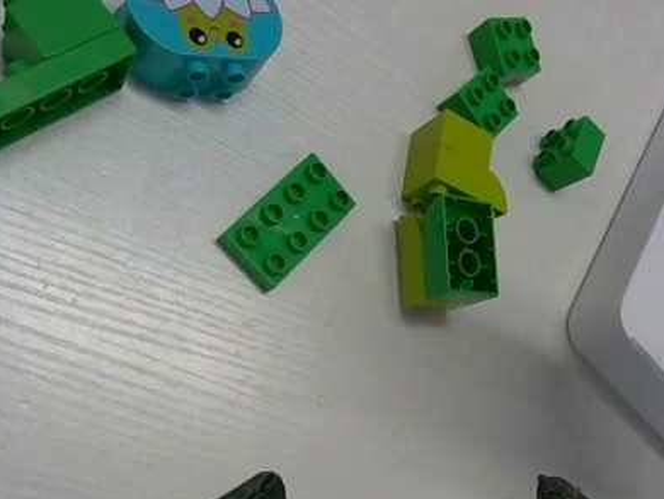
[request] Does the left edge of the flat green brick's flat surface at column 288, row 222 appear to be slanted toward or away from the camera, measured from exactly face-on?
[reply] toward
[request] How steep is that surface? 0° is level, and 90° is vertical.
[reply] 1 degree
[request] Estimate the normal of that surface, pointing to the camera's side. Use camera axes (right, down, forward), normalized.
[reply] (0.44, -0.26, -0.86)
